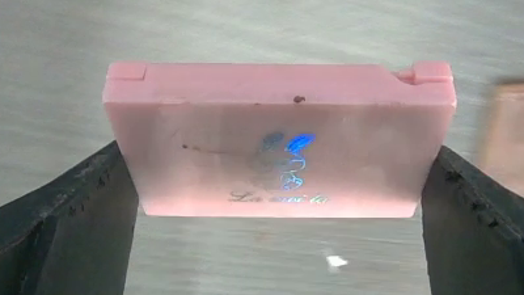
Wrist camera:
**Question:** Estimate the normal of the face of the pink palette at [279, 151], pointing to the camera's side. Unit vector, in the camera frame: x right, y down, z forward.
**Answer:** [-0.04, 0.80, -0.60]

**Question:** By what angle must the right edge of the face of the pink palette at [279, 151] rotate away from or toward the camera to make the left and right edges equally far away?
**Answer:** Turn it 2° away from the camera.

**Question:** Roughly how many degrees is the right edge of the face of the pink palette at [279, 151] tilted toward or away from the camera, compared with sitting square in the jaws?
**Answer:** 1° toward.

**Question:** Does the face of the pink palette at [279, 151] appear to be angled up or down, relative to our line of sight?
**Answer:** Down.

